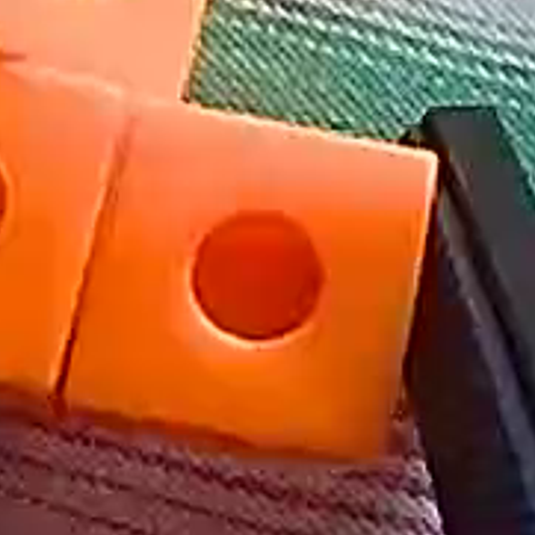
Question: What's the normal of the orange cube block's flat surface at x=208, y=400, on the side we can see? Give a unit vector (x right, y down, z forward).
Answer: [0.12, -0.12, -0.99]

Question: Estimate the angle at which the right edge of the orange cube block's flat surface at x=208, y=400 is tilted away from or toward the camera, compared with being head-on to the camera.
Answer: 5 deg away from the camera

